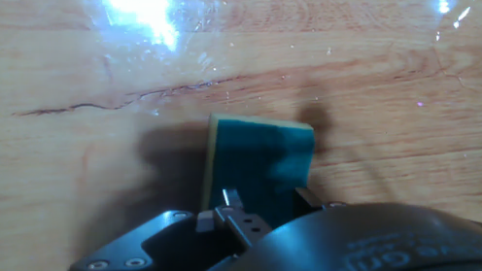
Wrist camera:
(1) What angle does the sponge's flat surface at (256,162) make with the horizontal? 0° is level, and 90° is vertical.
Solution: 4 degrees
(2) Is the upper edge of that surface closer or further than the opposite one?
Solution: closer
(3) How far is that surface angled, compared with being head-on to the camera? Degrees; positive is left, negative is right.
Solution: -13
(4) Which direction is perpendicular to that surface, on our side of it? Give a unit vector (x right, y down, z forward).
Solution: (0.18, 0.23, -0.96)
